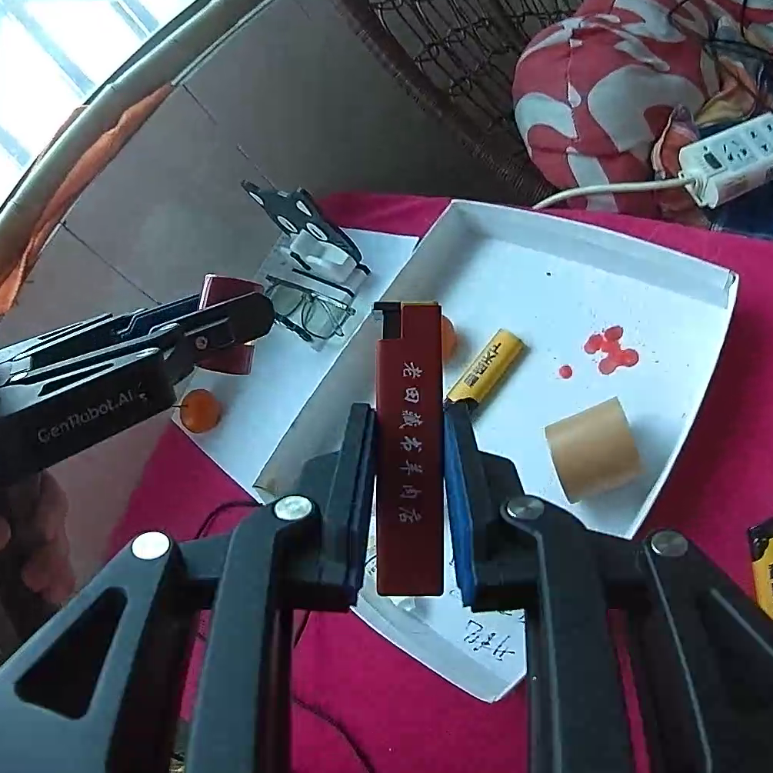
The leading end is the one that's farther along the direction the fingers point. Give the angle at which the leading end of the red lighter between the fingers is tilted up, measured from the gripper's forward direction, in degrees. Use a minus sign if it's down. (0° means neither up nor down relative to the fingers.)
52
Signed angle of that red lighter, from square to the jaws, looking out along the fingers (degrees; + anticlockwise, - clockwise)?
-1
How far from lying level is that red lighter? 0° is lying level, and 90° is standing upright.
11°
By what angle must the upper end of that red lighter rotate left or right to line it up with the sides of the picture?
turn it left by 1°
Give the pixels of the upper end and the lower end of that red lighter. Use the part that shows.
413,303 and 409,596
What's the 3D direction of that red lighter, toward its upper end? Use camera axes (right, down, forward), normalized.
x=0.03, y=-0.98, z=0.20
